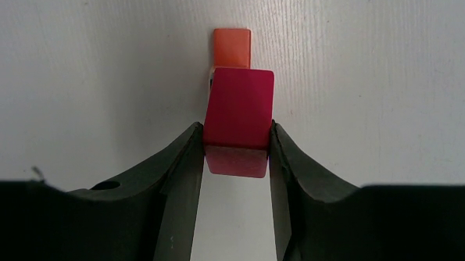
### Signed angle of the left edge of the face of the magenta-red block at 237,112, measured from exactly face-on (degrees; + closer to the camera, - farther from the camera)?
0

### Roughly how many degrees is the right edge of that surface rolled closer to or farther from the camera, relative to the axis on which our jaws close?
farther from the camera by 2°

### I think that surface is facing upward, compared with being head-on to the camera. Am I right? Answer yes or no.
yes

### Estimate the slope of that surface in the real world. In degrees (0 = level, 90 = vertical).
42°

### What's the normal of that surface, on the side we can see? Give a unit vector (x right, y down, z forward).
[-0.02, -0.36, -0.93]

